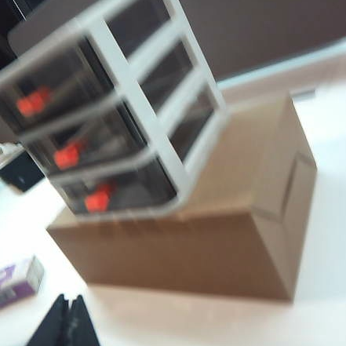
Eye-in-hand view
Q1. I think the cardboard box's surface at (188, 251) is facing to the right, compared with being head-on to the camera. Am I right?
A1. no

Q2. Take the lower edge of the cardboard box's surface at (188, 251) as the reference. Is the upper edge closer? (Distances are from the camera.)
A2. yes

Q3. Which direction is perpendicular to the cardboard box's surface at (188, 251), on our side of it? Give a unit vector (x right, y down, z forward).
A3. x=-0.38, y=0.57, z=-0.73

